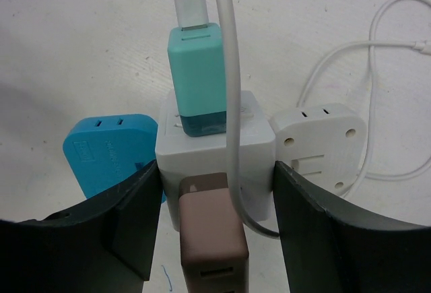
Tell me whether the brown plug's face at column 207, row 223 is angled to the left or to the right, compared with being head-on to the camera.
left

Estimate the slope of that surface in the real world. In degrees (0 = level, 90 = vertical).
34°

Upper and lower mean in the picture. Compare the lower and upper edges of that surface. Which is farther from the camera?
upper

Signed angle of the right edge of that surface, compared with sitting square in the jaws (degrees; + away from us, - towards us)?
-8

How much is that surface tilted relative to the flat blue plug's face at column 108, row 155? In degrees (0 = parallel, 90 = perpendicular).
72°

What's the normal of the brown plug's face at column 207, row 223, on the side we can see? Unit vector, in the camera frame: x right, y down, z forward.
x=-0.16, y=-0.59, z=-0.79

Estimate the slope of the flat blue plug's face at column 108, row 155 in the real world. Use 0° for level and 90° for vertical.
39°

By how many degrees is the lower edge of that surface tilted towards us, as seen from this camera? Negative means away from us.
-37

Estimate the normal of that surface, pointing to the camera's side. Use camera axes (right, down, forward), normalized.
x=0.06, y=0.56, z=-0.82

